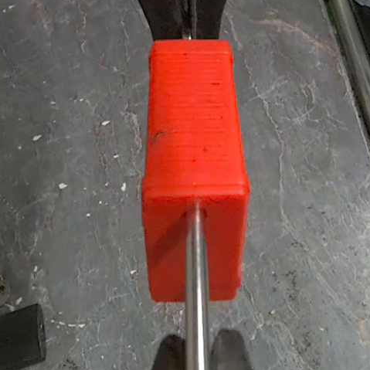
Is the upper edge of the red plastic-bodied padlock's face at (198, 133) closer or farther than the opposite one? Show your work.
Normal (right, down, forward): (-0.04, -0.67, -0.75)
Result: farther

